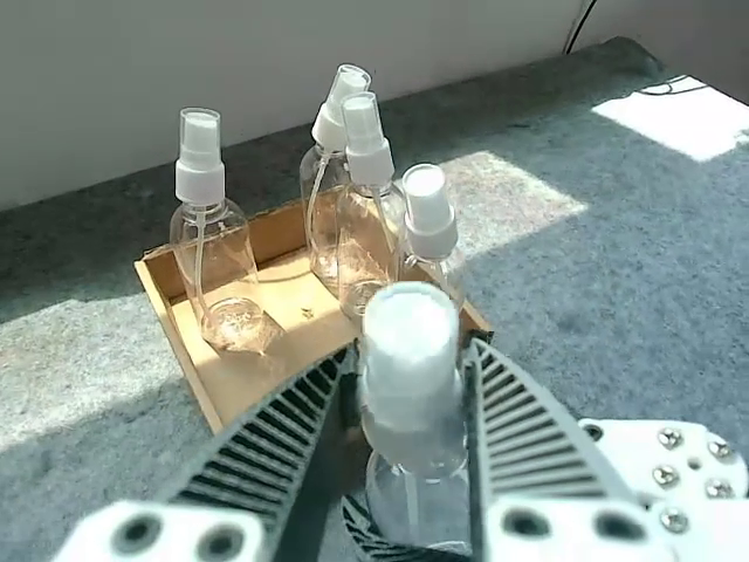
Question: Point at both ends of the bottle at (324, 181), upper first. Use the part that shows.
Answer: (333, 62) and (316, 291)

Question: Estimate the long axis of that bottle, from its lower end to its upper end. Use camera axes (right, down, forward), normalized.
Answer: x=0.13, y=-0.67, z=-0.73

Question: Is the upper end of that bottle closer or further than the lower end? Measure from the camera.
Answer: Closer.

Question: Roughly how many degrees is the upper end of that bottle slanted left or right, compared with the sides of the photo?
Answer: Right by 4°.

